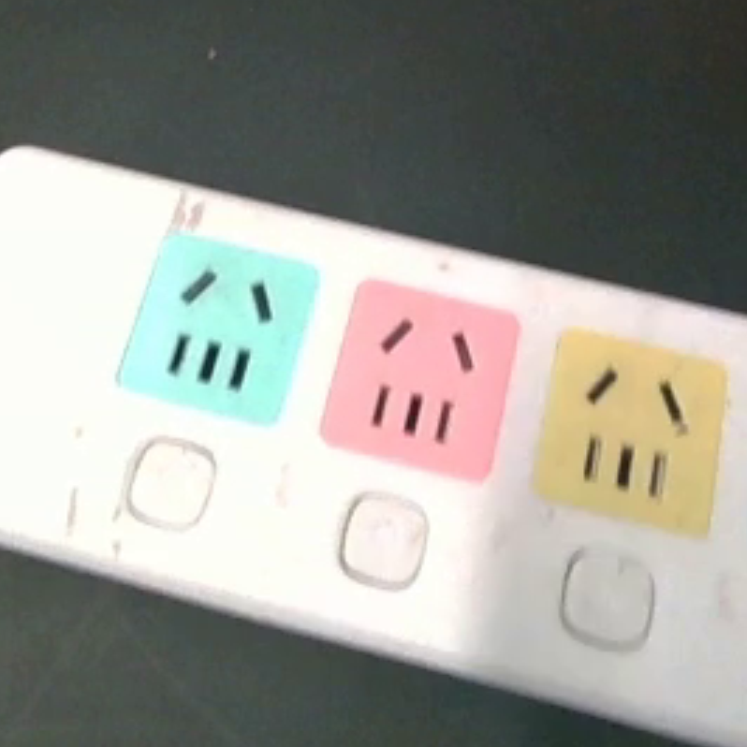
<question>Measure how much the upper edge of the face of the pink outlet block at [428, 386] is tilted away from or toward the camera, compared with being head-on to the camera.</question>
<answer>away by 12°</answer>
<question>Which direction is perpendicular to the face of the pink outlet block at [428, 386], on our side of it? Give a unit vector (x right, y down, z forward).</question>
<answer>x=0.00, y=-0.22, z=-0.98</answer>
